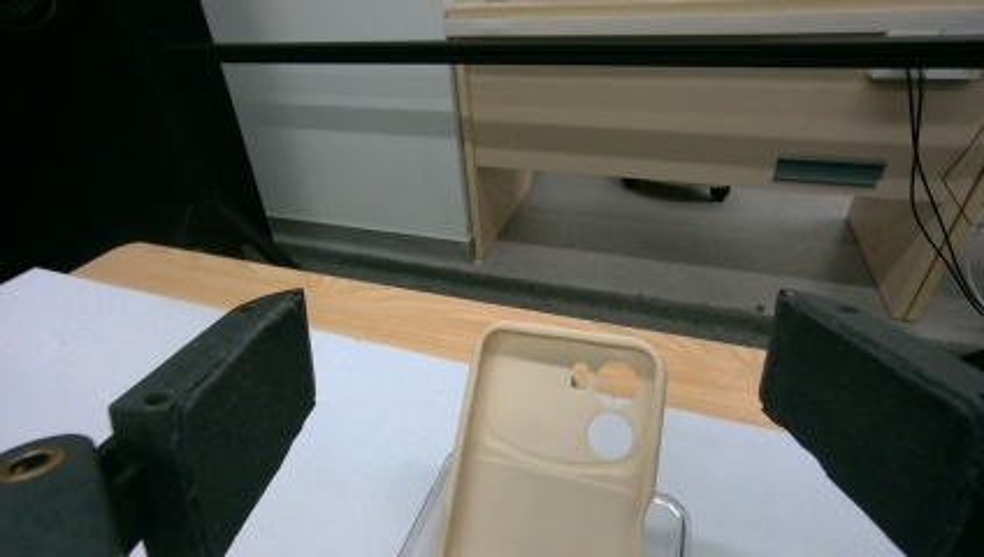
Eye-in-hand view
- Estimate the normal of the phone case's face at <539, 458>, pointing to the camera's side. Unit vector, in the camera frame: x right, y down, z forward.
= (-0.21, -0.32, -0.93)
